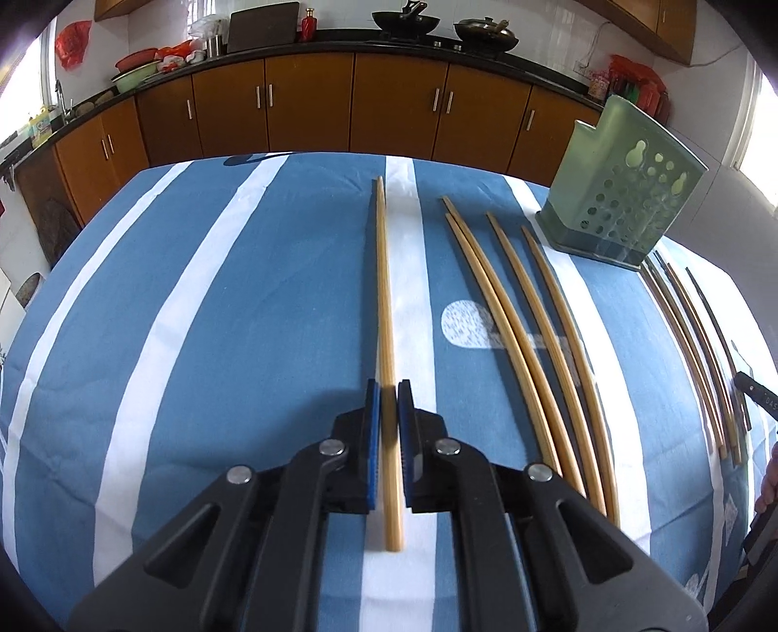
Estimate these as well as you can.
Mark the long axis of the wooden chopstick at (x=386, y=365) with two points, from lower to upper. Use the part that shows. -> (x=395, y=551) and (x=379, y=176)
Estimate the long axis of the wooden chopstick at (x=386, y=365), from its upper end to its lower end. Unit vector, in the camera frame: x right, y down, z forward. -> x=0.04, y=0.78, z=-0.63
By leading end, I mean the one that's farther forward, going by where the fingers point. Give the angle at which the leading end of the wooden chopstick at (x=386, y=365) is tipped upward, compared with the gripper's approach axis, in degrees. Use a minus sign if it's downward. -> 36
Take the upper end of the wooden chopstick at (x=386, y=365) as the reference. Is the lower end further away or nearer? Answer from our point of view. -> nearer
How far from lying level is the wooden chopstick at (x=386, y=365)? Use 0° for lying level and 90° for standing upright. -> 2 degrees
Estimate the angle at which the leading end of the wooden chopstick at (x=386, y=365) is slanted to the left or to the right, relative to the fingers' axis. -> 3 degrees left
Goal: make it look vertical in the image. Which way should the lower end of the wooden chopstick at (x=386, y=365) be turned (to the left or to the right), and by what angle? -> turn it 2 degrees left
